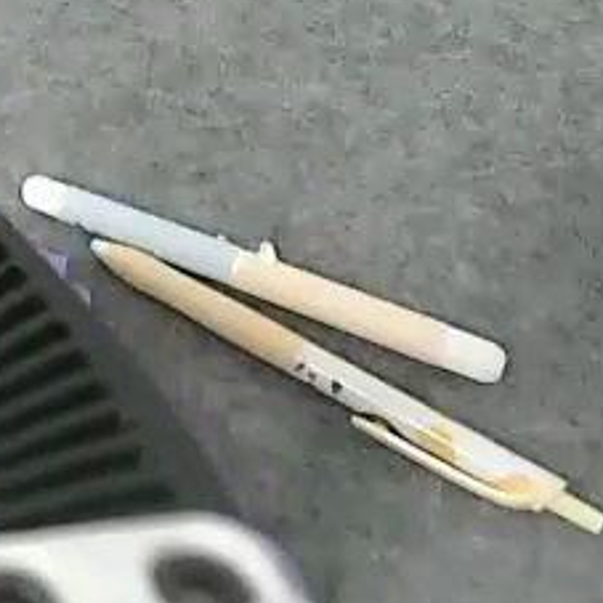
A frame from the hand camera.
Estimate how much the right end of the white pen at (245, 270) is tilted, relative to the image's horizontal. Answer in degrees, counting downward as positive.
21

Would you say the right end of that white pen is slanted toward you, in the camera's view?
yes

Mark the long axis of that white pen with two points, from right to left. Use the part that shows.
(502, 368) and (23, 184)

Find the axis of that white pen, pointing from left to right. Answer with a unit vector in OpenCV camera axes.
x=0.93, y=0.34, z=-0.16

